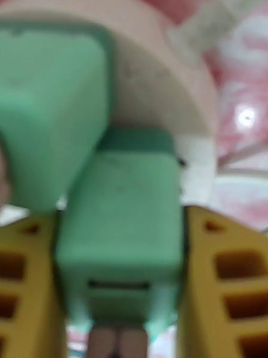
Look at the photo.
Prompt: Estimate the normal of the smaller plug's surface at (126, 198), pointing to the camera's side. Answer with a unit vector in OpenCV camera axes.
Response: (0.04, -0.73, -0.68)

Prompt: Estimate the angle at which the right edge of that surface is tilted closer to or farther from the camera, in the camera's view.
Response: Farther from the camera by 2 deg

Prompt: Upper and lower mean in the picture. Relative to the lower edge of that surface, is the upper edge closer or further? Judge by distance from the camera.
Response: Further

